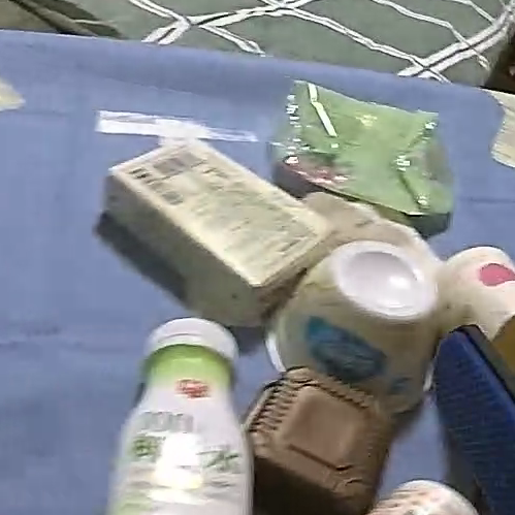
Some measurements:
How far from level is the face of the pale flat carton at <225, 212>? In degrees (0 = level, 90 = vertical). 0 degrees.
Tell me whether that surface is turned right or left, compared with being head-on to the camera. Right.
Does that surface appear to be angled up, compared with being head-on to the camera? Yes.
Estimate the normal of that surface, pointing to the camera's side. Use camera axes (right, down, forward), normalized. (0.22, -0.72, -0.66)
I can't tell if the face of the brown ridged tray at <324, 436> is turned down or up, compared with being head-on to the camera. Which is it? Up.
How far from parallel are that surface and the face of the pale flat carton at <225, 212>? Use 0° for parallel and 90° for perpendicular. 1 degree.
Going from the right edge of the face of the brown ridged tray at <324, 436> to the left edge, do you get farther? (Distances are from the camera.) No.
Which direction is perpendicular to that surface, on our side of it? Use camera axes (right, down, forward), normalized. (0.24, -0.71, -0.66)
